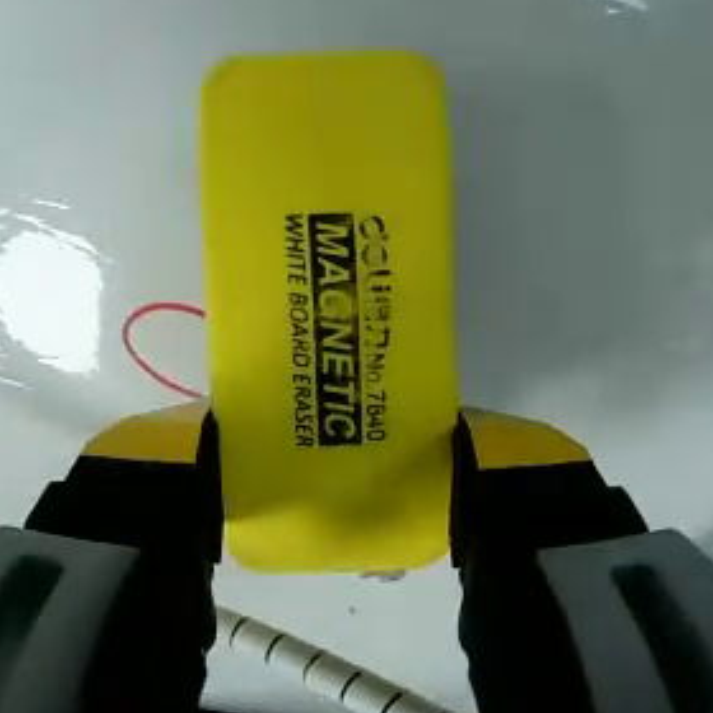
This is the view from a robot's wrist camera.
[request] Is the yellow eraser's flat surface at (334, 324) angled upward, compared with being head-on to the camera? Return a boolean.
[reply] false
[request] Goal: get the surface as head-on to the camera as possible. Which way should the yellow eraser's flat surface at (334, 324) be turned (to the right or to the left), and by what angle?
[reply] 0 deg
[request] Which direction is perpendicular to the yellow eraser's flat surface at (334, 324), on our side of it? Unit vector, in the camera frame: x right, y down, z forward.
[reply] x=0.05, y=0.22, z=-0.97
